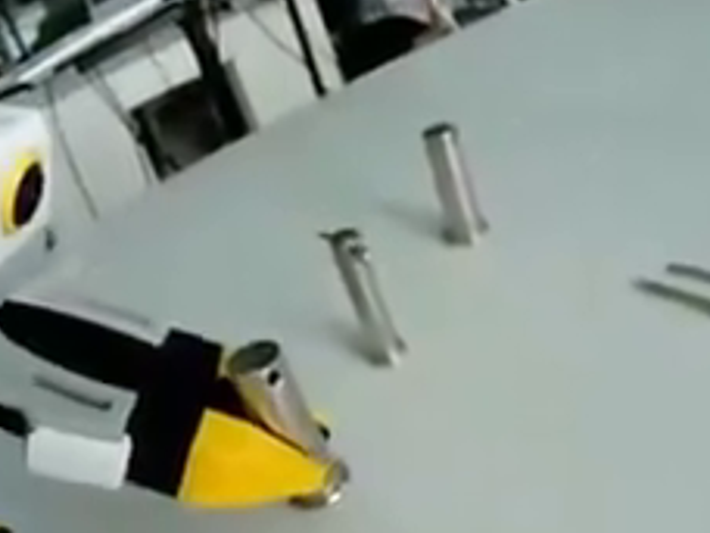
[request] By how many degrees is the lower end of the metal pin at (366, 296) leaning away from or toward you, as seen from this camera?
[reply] 32° away from me
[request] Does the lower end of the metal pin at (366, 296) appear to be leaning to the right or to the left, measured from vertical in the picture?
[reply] to the right
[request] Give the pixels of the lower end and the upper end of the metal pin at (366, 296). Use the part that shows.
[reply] (392, 364) and (341, 228)
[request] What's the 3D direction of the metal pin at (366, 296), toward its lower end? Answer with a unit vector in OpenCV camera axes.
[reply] (0.31, 0.82, 0.49)
